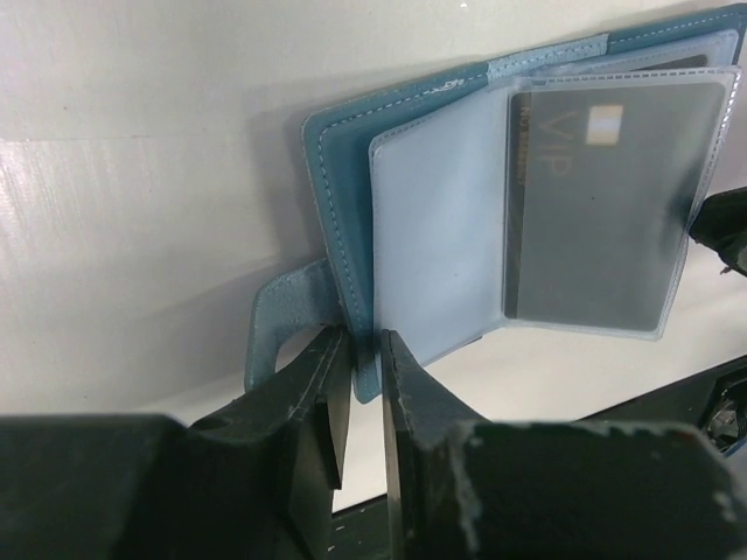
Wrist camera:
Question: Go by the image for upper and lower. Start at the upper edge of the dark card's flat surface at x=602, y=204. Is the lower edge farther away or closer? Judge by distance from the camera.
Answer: Farther away

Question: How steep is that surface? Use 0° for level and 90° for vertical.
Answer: 39 deg

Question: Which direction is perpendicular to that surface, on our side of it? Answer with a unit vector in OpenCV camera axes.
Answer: [-0.26, 0.55, -0.80]

